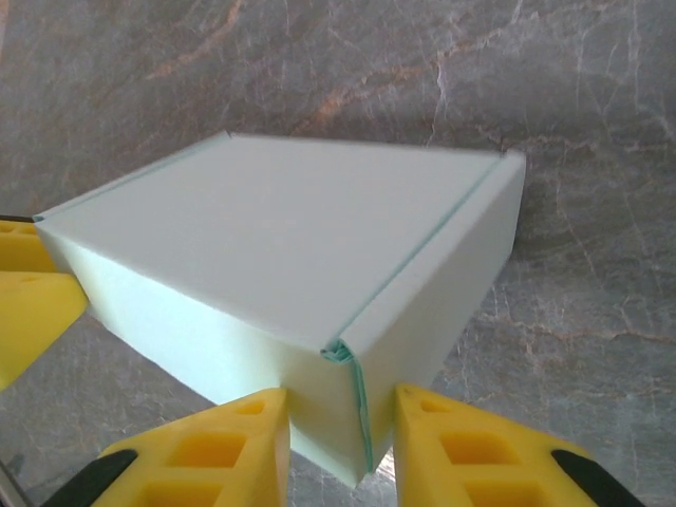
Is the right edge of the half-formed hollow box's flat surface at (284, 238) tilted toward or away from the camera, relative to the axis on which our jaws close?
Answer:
Toward the camera.
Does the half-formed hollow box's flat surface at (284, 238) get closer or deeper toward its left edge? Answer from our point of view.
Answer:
Deeper.
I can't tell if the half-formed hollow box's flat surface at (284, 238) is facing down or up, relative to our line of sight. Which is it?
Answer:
Up.
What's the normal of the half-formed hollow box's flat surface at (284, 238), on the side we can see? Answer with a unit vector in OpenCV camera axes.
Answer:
[-0.17, -0.81, -0.56]
